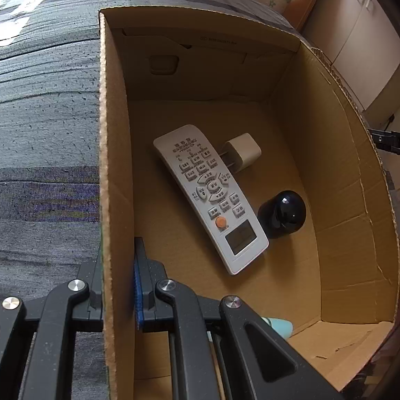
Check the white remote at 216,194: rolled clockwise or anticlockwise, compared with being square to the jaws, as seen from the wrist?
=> Anticlockwise.
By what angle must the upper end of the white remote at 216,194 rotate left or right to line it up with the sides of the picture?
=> Turn it right by 30°.
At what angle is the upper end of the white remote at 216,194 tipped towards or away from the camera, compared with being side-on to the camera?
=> 0°.
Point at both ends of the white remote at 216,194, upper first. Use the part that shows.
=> 172,127 and 252,265
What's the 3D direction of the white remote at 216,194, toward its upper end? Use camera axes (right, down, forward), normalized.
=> x=-0.51, y=-0.86, z=0.02
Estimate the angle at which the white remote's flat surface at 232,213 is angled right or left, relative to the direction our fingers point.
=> Left by 1°.
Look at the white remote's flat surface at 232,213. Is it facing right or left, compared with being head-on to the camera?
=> Right.
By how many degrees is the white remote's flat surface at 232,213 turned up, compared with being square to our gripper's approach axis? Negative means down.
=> 31
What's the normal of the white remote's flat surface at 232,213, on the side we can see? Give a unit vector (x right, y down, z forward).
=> x=0.35, y=-0.23, z=-0.91
